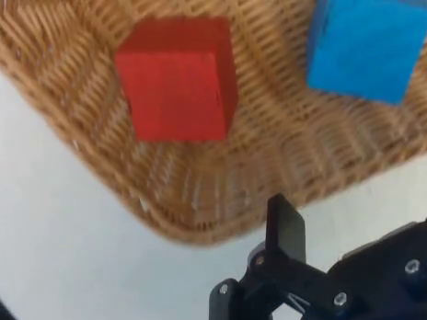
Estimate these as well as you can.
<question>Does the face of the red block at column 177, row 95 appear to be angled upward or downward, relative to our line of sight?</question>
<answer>downward</answer>
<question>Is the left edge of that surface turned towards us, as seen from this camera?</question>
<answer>no</answer>
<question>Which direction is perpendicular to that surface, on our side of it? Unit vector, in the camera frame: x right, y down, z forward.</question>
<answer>[-0.16, 0.50, -0.85]</answer>
